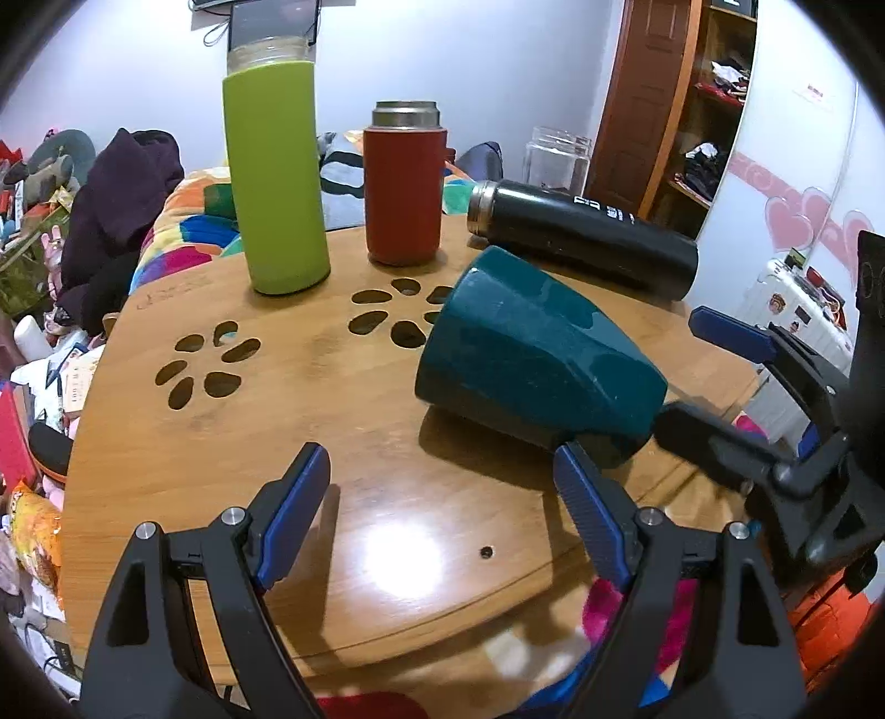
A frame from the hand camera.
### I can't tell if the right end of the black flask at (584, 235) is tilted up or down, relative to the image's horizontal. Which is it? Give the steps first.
Ends: right (694, 278); left (469, 203)
Result: Down.

